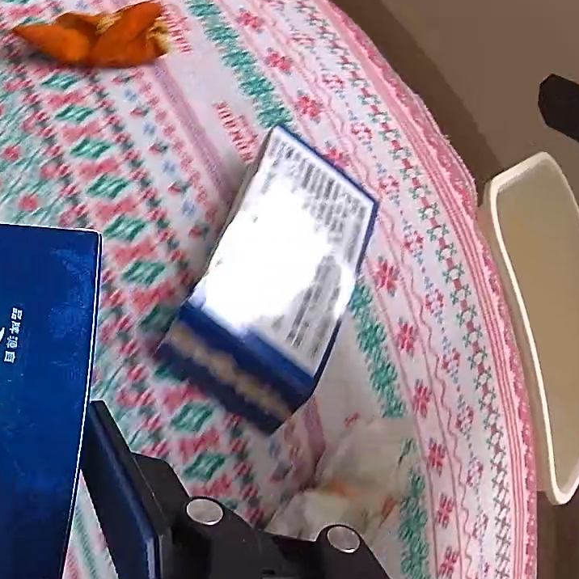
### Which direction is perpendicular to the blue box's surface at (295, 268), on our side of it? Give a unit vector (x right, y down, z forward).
(0.53, -0.26, -0.81)

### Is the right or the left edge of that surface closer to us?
The left edge

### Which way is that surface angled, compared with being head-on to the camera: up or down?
Up

